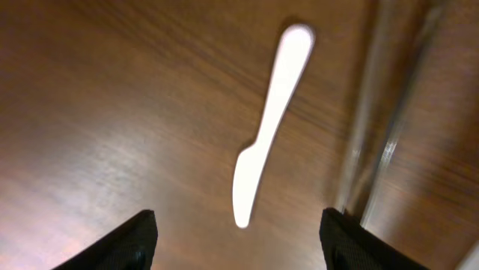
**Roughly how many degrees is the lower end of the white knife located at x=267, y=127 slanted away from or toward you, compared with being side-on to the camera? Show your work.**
Ends: lower x=231, y=224; upper x=305, y=25
Axis, upper to lower (right, down, forward): [-0.30, 0.90, 0.32]
Result: 18 degrees away

